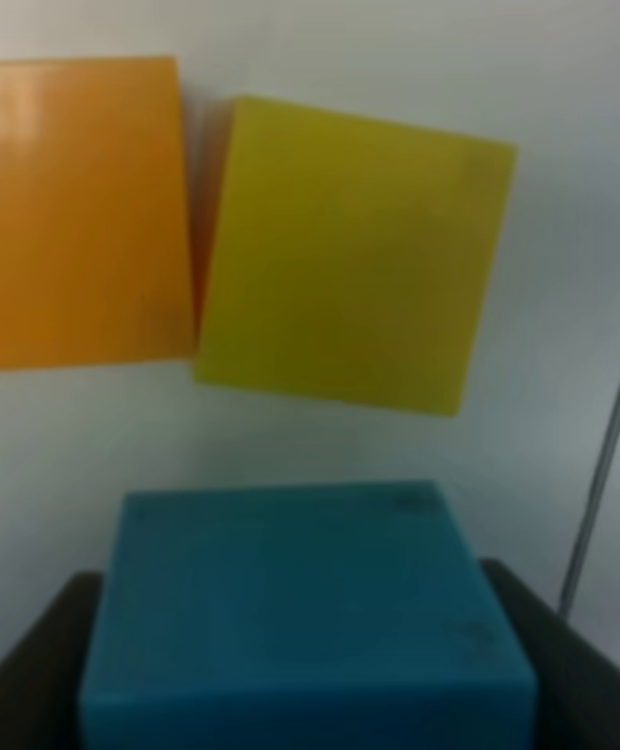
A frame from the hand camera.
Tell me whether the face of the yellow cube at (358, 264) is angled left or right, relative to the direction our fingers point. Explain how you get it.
Normal (right, down, forward): x=0.25, y=0.24, z=-0.94
Fingers: x=-0.09, y=-0.39, z=0.92
Result: right
